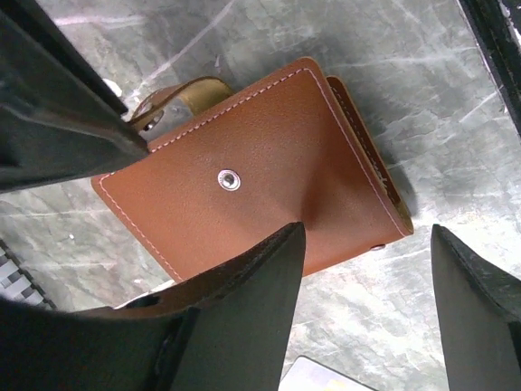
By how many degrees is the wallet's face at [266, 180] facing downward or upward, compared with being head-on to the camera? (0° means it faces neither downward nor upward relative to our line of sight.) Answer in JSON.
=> {"direction": "down", "degrees": 23}
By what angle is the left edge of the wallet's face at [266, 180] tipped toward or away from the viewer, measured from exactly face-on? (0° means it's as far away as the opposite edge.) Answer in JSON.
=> {"direction": "away", "degrees": 22}
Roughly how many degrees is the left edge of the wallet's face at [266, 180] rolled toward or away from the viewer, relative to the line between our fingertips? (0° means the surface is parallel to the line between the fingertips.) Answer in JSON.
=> {"direction": "away", "degrees": 4}
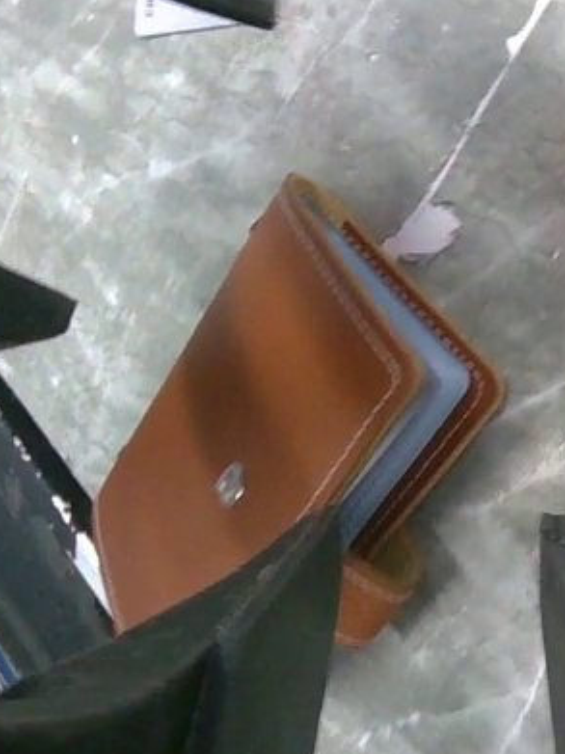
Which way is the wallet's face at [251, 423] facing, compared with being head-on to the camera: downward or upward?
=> Up
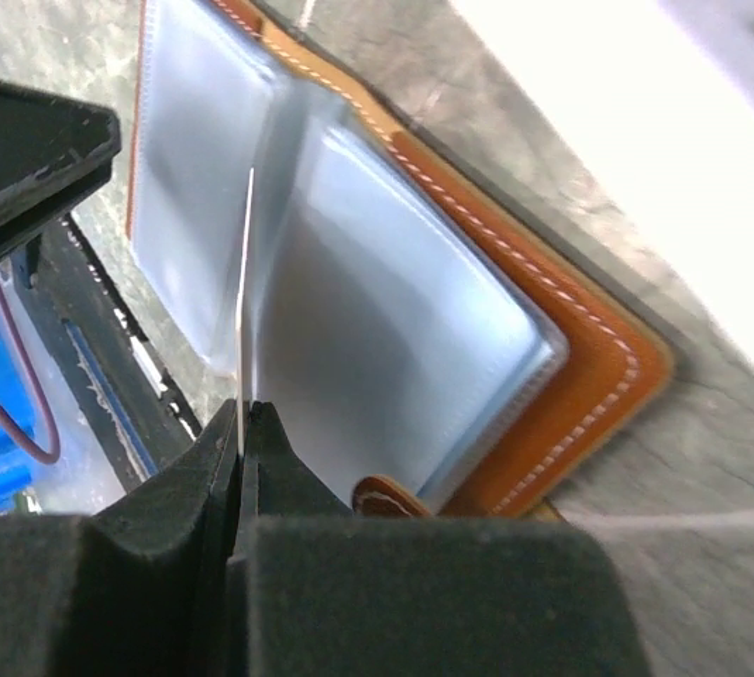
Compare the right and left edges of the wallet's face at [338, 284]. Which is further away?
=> Left
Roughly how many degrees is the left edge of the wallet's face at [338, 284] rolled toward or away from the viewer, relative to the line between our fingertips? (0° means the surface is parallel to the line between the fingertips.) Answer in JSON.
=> {"direction": "away", "degrees": 52}
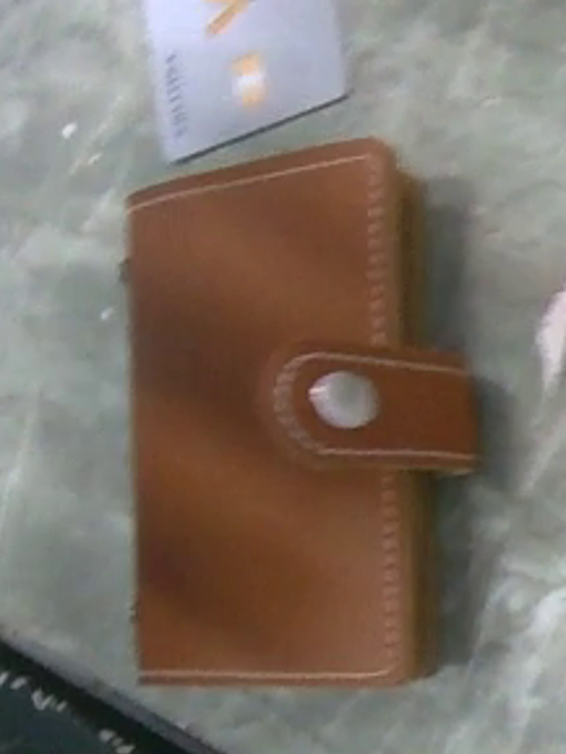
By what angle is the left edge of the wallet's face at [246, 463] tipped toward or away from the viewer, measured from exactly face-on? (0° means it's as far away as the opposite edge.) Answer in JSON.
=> {"direction": "away", "degrees": 52}
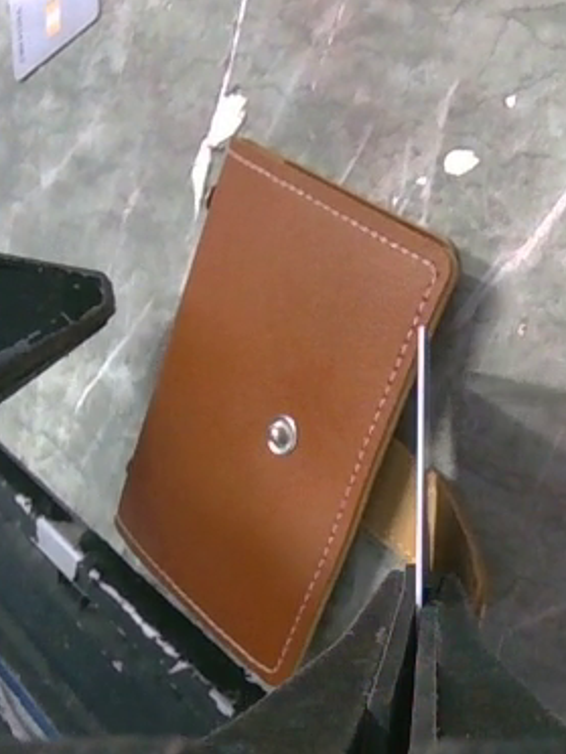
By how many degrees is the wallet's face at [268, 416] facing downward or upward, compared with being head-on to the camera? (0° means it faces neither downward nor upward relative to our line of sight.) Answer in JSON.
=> {"direction": "up", "degrees": 4}
